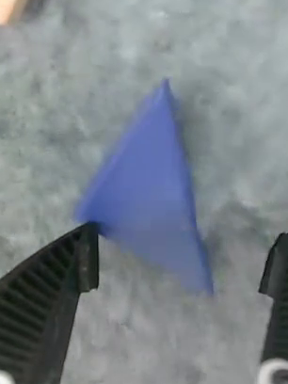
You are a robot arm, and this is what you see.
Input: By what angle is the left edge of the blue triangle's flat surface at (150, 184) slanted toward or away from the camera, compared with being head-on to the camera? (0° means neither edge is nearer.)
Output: 6° away
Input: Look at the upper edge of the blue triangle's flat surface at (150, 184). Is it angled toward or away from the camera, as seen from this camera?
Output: toward
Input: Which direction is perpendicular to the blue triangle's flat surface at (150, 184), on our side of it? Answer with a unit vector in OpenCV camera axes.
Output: [-0.10, 0.49, -0.87]
